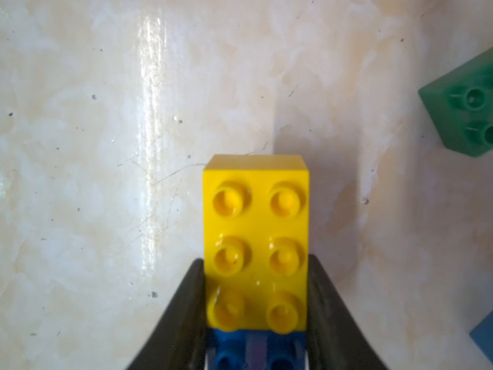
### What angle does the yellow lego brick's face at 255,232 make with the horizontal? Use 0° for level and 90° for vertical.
4°

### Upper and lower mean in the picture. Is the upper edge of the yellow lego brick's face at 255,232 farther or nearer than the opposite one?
nearer

